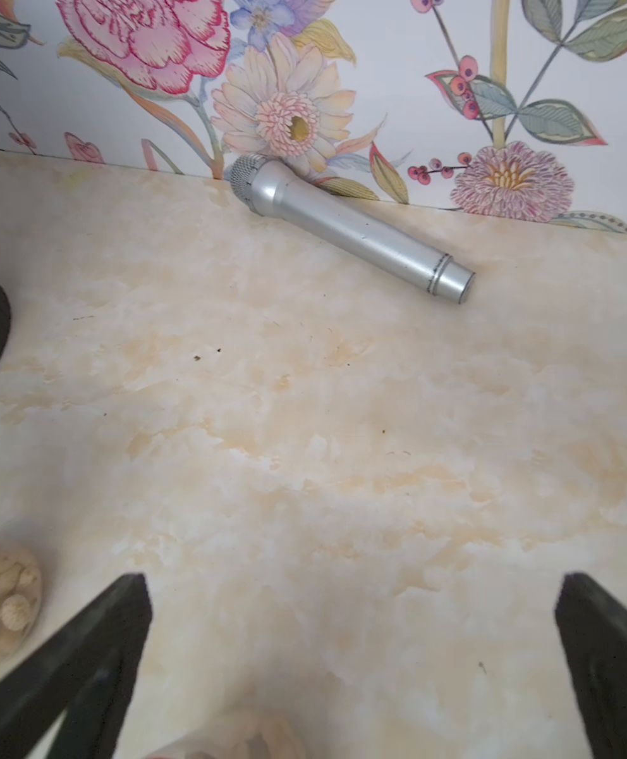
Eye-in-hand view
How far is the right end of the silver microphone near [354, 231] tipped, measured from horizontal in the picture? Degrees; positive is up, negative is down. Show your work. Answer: Ends: right [469, 291]; left [230, 167]
Result: -27
